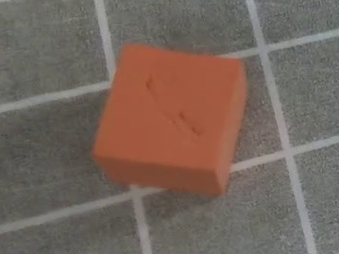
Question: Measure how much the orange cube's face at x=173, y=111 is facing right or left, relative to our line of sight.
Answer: left by 6°

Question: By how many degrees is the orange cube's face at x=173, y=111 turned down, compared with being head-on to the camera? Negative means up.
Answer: -16

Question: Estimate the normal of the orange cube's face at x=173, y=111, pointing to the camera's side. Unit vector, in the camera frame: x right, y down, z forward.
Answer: x=-0.11, y=-0.25, z=-0.96

